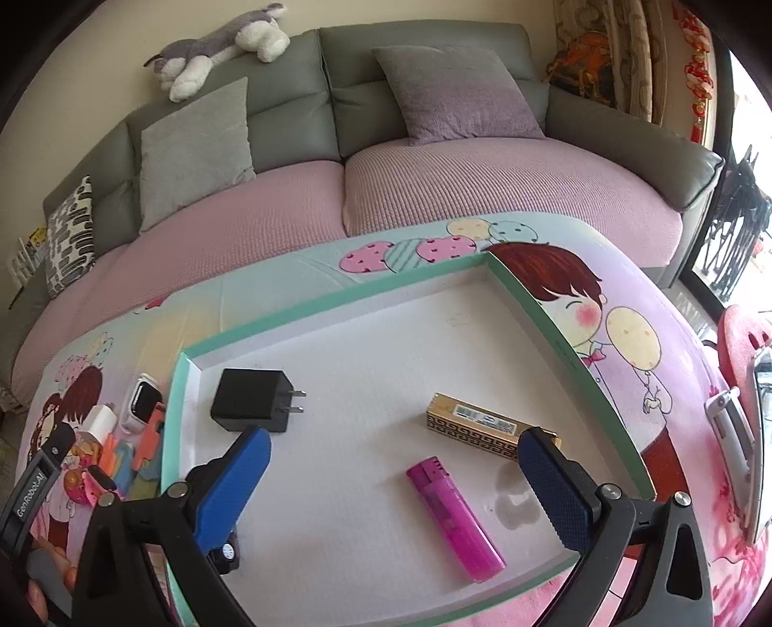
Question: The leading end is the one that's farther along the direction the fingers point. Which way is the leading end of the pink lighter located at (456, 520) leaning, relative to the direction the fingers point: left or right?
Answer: left

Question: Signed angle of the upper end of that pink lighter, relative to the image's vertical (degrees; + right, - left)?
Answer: -32

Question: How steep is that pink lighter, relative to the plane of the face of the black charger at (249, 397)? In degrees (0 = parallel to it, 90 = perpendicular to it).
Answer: 0 degrees

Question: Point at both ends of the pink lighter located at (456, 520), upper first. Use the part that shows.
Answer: (420, 462) and (492, 577)

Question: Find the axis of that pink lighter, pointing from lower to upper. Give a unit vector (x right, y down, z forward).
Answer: x=-0.45, y=-0.63, z=0.63

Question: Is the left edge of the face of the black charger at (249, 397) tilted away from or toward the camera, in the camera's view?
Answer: away from the camera

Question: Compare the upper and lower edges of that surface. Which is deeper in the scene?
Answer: the upper edge

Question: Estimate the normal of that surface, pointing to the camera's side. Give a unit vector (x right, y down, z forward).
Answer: x=-0.07, y=-0.68, z=-0.73

